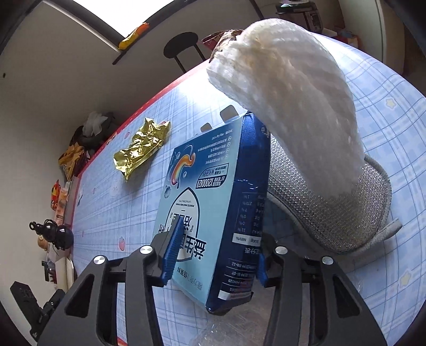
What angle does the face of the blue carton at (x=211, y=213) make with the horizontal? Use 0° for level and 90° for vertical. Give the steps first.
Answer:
Normal (right, down, forward): (-0.73, -0.36, -0.58)
Up: (-0.52, -0.38, -0.77)
Result: 17°
